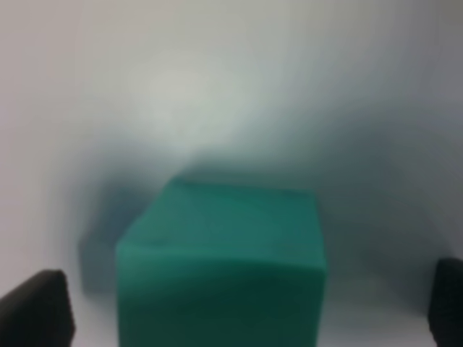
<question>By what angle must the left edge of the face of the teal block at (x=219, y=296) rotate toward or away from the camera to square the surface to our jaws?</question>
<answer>Turn it toward the camera by 7 deg</answer>
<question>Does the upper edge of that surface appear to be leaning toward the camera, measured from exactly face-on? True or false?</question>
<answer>True</answer>
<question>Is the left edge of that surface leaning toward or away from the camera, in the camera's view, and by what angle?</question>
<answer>Away by 8 deg</answer>
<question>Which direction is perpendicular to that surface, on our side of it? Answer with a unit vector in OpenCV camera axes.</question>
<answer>x=-0.09, y=0.23, z=-0.97</answer>
